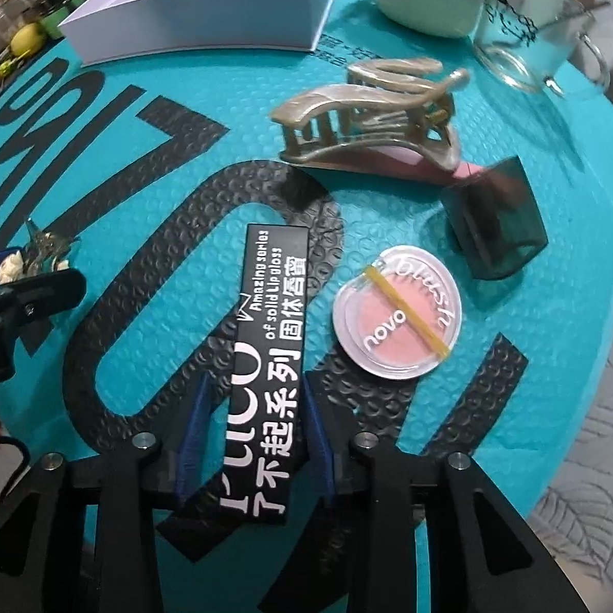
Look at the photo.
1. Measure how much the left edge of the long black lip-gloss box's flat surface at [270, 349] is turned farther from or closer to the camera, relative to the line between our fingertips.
Farther by 2 degrees
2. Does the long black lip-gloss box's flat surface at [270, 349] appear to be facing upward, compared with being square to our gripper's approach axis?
Yes
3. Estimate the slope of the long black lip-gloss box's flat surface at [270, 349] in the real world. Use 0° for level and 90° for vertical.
8 degrees
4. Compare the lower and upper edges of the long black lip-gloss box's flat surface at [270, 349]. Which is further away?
Upper
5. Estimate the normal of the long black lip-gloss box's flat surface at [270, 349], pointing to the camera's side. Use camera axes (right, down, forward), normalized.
(0.13, -0.27, -0.95)
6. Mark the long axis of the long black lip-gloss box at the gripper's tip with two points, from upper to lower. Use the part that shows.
[279, 224] and [251, 520]
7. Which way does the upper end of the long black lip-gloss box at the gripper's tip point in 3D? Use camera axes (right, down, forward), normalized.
(0.05, -0.95, 0.30)
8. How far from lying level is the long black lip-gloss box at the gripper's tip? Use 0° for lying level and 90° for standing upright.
6 degrees
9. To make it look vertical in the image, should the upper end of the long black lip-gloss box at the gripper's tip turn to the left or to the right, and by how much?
Turn it left by 6 degrees
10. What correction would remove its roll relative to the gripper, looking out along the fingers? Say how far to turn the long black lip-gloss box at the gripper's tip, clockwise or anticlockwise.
Turn it anticlockwise by 7 degrees
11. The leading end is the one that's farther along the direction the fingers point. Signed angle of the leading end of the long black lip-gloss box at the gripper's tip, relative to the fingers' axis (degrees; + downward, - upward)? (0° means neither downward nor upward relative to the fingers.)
-57
